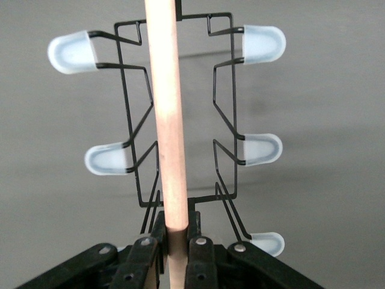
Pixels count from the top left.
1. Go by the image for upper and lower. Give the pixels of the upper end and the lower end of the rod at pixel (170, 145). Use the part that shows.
(159, 0) and (181, 288)
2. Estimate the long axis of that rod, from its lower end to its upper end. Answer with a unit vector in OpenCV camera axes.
[-0.05, -0.98, -0.21]
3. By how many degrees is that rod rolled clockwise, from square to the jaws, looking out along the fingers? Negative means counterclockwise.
-2
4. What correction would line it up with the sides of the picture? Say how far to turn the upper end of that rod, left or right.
Turn it 4° right
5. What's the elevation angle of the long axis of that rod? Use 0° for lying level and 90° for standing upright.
1°
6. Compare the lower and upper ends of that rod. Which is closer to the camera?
Upper
